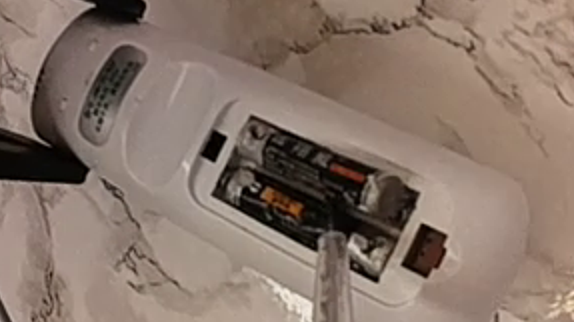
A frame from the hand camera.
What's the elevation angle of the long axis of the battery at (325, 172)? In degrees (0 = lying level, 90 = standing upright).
6°
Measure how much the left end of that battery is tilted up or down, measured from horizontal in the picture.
23° up
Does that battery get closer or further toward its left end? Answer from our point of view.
further
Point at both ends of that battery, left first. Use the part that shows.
(239, 136) and (410, 208)
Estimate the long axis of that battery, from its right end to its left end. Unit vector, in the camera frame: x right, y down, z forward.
[-0.84, -0.36, 0.40]
